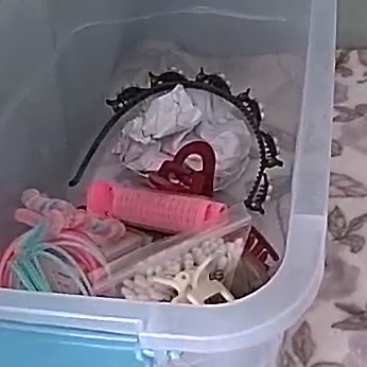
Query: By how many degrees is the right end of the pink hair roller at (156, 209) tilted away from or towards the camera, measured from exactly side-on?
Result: 45 deg towards.
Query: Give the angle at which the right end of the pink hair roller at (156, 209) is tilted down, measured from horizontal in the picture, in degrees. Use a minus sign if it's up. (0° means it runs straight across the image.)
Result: 10
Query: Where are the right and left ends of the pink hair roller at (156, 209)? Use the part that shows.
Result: (226, 221) and (86, 197)
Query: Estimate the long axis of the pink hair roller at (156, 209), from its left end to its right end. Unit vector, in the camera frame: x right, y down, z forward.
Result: (0.74, 0.09, -0.67)
